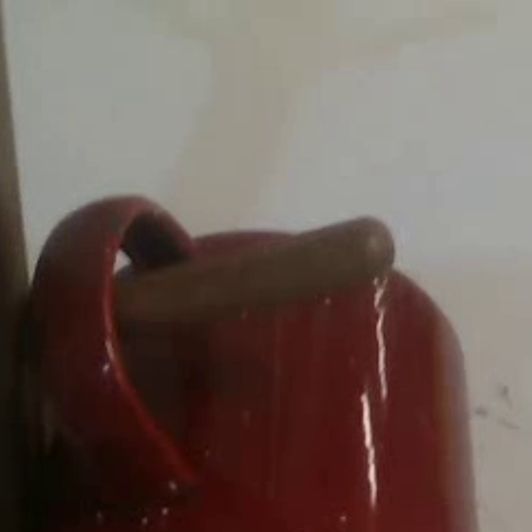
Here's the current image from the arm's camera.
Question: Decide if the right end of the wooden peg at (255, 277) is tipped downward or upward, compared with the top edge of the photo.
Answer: up

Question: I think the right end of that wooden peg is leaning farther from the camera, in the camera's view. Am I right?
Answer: no

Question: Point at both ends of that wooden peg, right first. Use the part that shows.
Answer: (394, 245) and (113, 310)

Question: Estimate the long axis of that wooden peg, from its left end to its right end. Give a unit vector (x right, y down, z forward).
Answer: (0.88, -0.21, -0.42)

